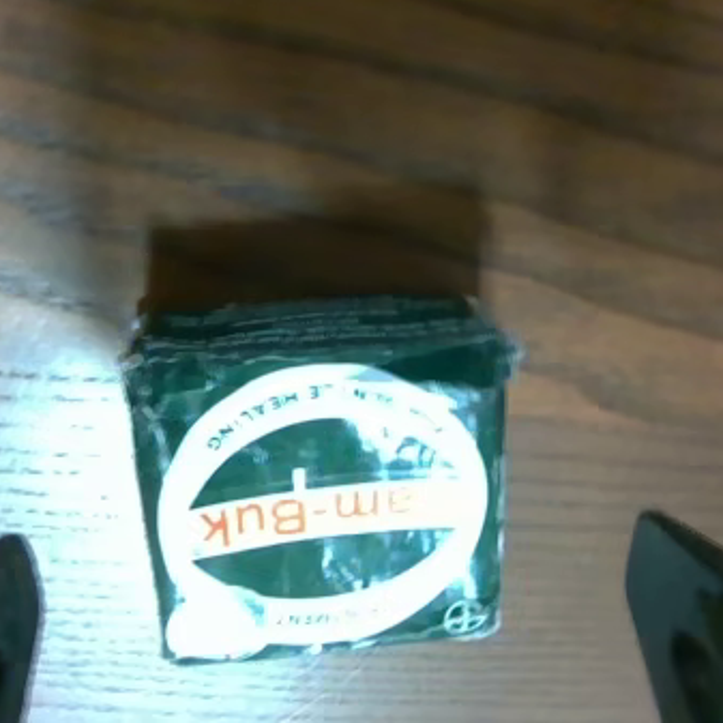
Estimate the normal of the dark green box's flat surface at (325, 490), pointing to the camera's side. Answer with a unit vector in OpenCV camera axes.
(0.12, 0.25, -0.96)
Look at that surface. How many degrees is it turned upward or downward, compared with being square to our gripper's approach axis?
up by 12°
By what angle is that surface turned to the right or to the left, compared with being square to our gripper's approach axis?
right by 4°
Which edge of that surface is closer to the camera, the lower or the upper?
upper
